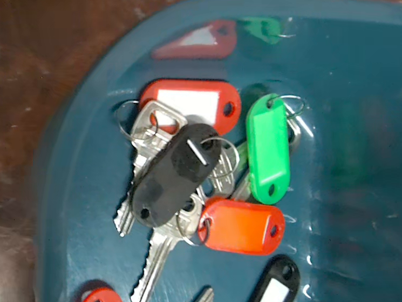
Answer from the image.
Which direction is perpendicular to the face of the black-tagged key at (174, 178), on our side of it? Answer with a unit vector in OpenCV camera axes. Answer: x=0.54, y=0.13, z=-0.83
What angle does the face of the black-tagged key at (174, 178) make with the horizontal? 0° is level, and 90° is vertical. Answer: 2°
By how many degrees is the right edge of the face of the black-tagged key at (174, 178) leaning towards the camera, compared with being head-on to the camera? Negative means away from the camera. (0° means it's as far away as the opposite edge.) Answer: -30
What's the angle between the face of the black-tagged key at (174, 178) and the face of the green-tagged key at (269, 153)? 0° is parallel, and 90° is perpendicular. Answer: 4°
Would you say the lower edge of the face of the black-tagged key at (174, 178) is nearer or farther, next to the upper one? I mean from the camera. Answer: farther
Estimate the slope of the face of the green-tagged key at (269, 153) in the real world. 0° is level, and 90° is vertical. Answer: 6°
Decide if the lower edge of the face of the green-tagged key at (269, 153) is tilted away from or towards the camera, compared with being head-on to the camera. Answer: away
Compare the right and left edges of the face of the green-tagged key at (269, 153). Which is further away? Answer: right
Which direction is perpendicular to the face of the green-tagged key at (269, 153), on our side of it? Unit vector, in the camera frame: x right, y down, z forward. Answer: x=0.55, y=0.19, z=-0.81
